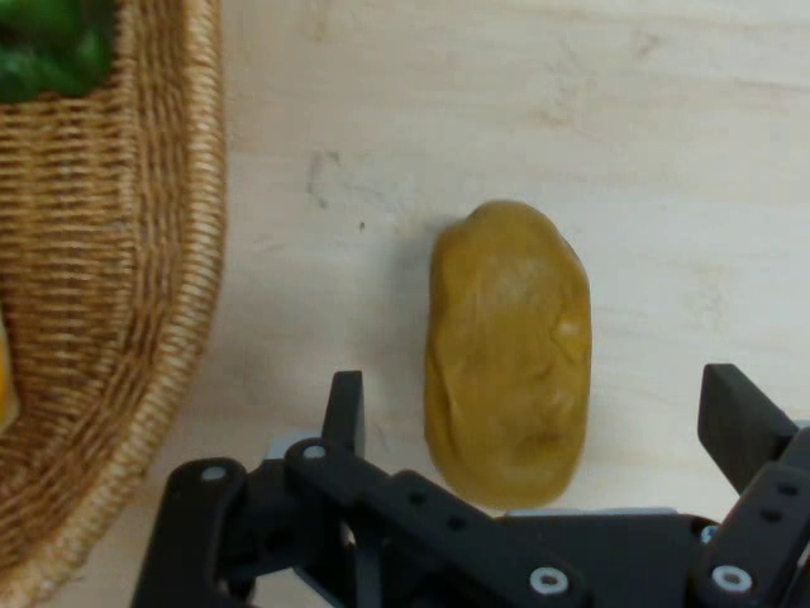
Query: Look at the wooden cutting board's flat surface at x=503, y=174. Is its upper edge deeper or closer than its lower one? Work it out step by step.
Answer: Normal (right, down, forward): [-0.03, -0.20, -0.98]
Result: deeper
